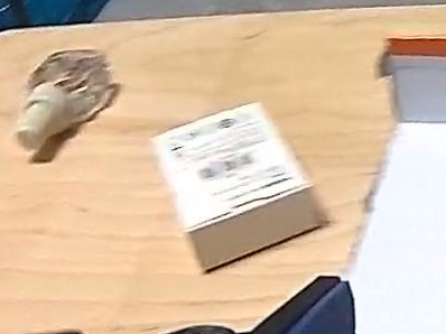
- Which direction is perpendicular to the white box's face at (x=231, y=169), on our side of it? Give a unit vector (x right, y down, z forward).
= (-0.23, -0.77, -0.60)
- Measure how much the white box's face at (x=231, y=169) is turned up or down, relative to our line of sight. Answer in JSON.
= {"direction": "up", "degrees": 52}
